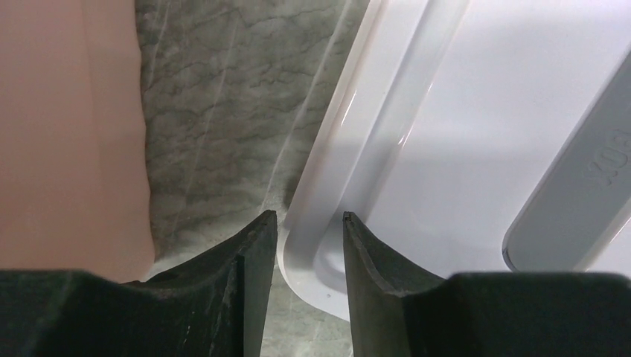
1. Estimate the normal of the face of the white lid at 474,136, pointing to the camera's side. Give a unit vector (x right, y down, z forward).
[-0.14, 0.28, -0.95]
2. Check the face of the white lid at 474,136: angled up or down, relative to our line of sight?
down
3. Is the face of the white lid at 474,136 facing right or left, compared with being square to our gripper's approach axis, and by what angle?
left by 8 deg
